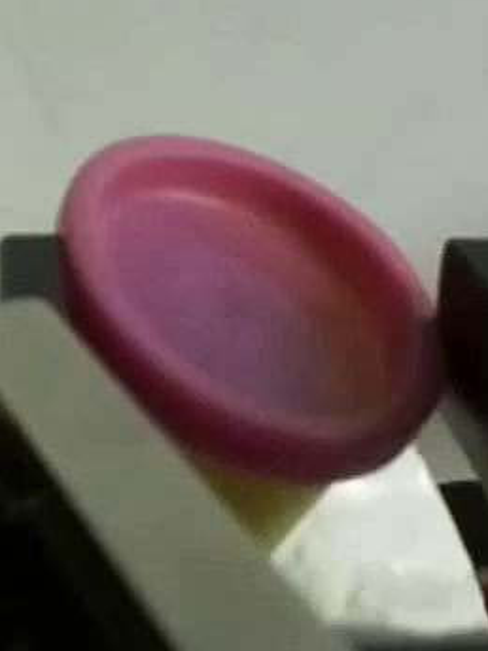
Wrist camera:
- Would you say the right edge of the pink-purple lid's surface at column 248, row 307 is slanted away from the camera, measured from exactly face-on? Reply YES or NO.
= YES
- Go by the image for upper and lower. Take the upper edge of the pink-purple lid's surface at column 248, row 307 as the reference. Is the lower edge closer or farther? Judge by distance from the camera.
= Closer.
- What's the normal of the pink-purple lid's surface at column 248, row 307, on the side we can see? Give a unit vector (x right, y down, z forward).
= (0.44, -0.67, -0.60)
